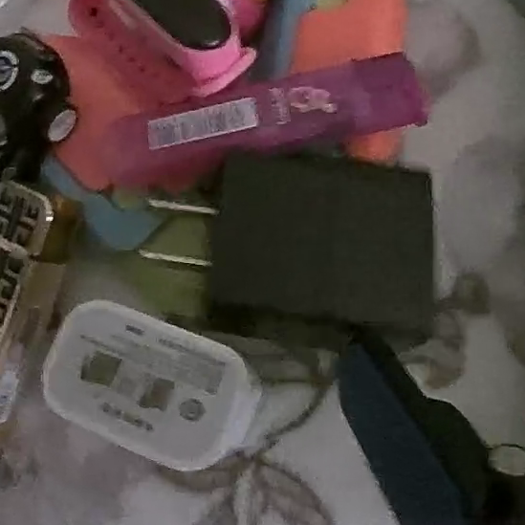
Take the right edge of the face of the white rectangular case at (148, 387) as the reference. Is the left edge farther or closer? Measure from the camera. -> farther
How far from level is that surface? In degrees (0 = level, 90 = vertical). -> 2°
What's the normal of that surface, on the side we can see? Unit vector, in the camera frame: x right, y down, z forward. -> x=-0.08, y=-0.19, z=-0.98
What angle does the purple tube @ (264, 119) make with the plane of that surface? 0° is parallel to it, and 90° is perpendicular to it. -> 0°
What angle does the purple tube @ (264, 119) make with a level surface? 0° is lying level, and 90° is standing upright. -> 0°
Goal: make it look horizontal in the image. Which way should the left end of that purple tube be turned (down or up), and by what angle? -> turn it 13° up
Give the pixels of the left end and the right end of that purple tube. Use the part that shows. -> (104, 157) and (424, 83)
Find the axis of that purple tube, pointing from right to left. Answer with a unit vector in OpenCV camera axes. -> x=-0.98, y=0.20, z=0.04
